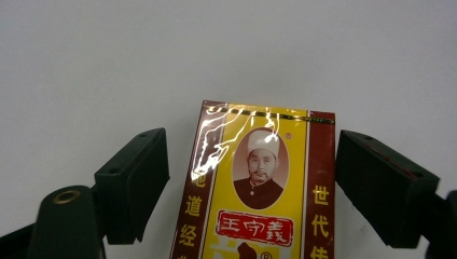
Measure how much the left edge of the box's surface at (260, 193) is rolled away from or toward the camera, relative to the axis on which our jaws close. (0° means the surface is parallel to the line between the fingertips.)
Away by 6 deg

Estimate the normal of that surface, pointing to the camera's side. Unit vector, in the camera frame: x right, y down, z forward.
[-0.10, -0.34, -0.94]

